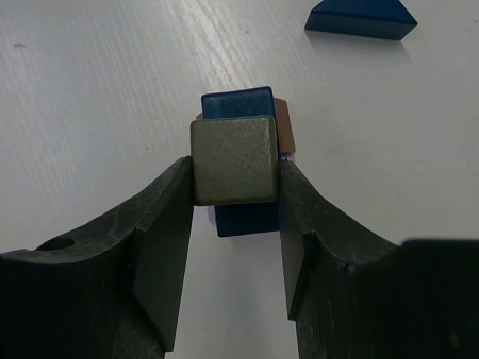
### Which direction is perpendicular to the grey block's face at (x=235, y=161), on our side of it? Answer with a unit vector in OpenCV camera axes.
x=-0.10, y=-0.06, z=-0.99

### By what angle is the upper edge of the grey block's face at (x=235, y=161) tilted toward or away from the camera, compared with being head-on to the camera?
away from the camera by 6 degrees

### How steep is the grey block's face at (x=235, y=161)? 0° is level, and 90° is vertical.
6 degrees

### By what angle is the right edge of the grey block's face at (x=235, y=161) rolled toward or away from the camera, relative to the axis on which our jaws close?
toward the camera by 3 degrees

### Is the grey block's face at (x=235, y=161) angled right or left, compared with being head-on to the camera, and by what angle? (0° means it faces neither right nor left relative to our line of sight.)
left by 6 degrees

